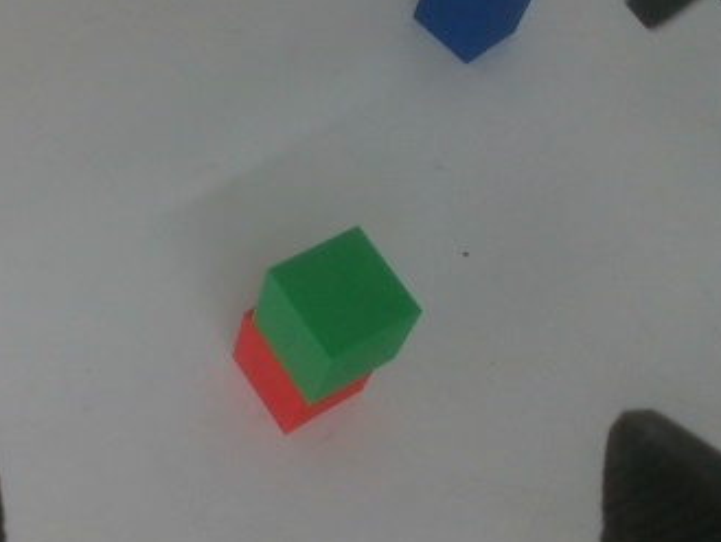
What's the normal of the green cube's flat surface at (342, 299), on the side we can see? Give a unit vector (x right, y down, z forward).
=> [0.18, -0.43, -0.88]
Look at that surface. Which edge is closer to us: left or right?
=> Left
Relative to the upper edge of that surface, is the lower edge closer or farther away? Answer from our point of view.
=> Closer
